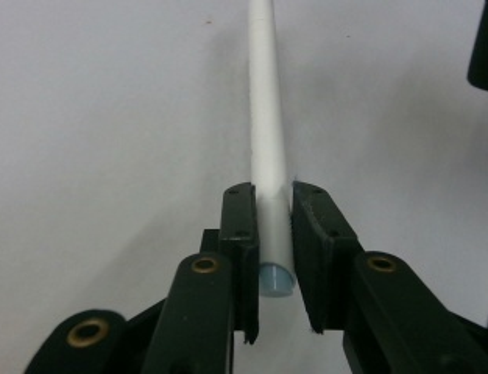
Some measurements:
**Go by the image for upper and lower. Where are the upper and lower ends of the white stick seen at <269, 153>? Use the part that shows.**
<258, 0> and <278, 295>

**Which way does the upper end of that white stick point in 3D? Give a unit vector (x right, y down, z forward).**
x=-0.02, y=-0.88, z=0.48

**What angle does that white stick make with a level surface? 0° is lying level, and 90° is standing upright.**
0°

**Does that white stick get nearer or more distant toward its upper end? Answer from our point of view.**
More distant

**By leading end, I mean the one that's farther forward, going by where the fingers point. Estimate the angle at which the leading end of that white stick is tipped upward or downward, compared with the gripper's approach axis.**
44° up

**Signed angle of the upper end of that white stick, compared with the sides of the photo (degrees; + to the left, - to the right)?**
4

